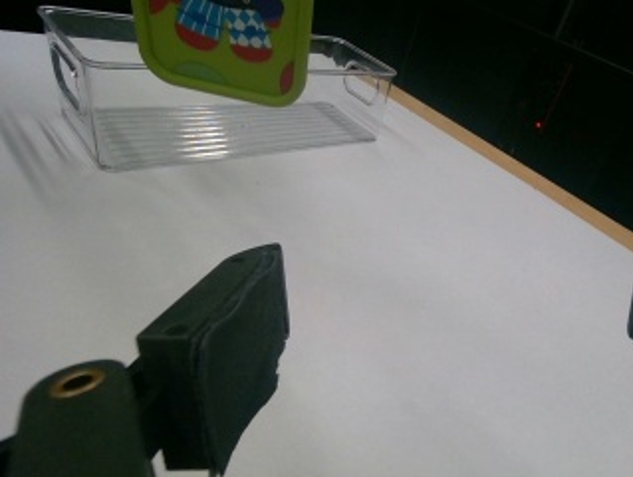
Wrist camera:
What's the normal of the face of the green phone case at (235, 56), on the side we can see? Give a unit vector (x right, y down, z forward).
x=-0.15, y=0.64, z=-0.76

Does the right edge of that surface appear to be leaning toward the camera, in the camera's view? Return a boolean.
True

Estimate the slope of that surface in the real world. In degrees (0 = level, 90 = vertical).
86 deg

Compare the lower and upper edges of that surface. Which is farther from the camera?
The lower edge

